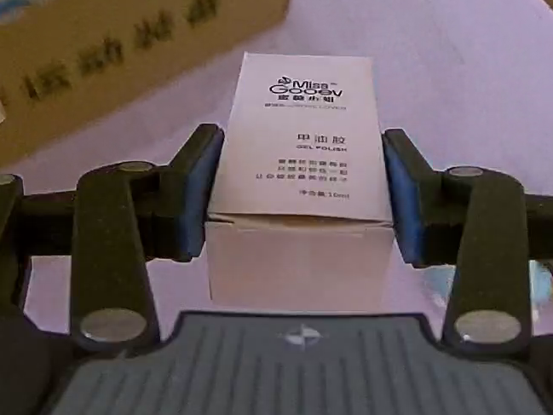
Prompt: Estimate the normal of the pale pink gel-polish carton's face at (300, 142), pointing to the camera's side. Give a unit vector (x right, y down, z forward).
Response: x=0.02, y=-0.74, z=-0.67

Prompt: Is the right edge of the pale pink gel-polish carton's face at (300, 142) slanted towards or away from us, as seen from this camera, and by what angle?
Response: 4° away from us.

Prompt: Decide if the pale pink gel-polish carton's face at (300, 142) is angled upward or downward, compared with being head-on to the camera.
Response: Upward.

